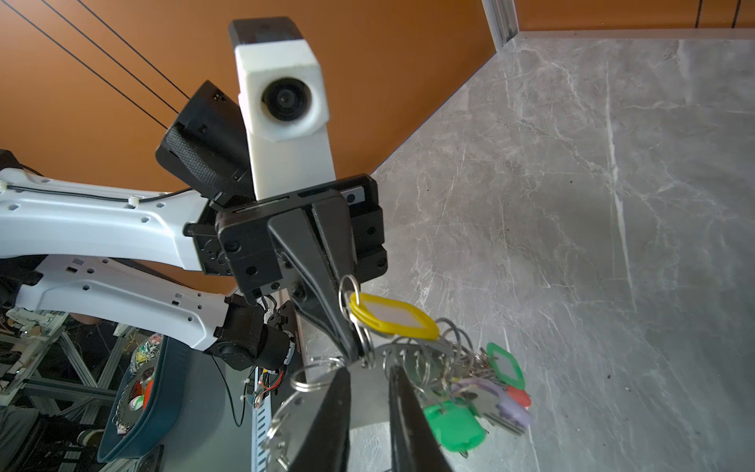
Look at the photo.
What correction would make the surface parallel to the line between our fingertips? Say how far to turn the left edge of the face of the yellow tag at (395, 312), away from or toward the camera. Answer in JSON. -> {"turn": "away", "degrees": 18}
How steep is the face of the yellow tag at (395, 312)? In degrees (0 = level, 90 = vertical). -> 58°
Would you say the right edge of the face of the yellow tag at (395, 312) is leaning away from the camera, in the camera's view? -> yes
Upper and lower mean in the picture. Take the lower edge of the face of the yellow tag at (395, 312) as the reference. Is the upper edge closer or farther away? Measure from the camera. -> farther away
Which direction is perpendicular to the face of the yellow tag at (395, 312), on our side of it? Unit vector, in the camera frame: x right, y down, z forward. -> x=0.33, y=-0.85, z=-0.41
